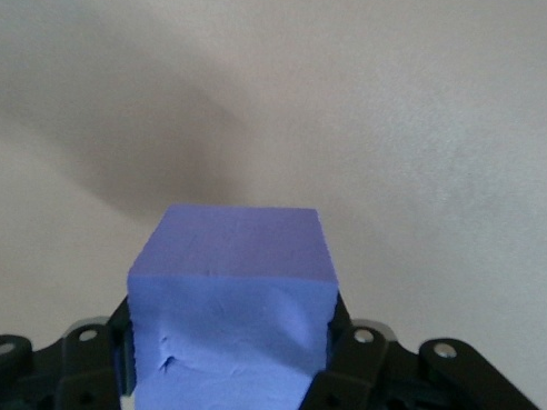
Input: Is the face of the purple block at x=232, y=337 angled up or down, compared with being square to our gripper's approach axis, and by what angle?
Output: Down by 7 degrees
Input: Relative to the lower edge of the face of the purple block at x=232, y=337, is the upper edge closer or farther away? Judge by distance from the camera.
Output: Closer
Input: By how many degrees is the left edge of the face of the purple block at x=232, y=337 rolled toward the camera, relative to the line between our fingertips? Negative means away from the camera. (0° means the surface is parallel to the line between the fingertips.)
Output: 1
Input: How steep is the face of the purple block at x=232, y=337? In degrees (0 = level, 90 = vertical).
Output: 5 degrees
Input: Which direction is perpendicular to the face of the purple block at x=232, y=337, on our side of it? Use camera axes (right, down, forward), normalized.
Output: (0.03, 0.33, -0.94)
